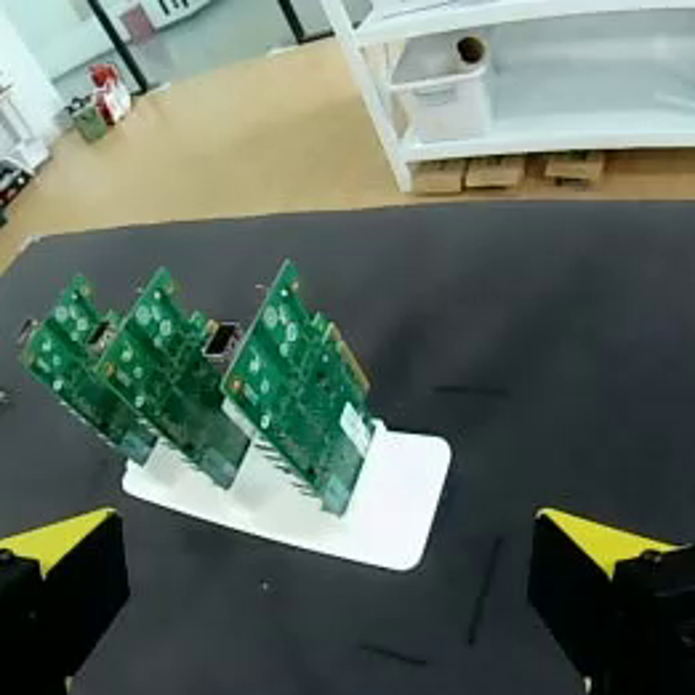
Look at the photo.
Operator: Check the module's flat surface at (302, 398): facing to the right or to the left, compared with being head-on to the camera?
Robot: to the right
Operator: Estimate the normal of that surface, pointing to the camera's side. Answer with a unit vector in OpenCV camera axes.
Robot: (0.87, 0.06, -0.48)
